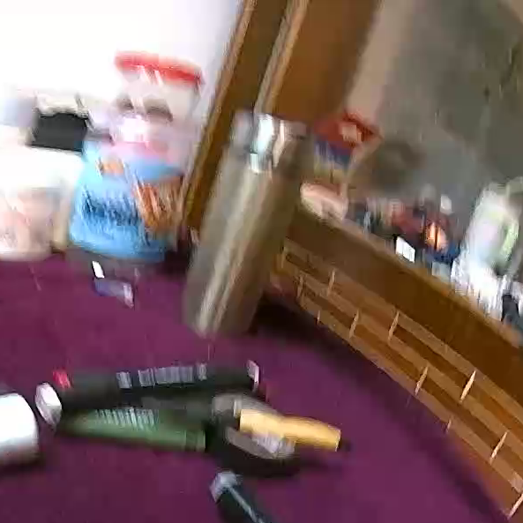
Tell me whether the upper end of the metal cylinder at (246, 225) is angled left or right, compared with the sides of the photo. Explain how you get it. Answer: Ends: upper (281, 116); lower (209, 336)
Result: right
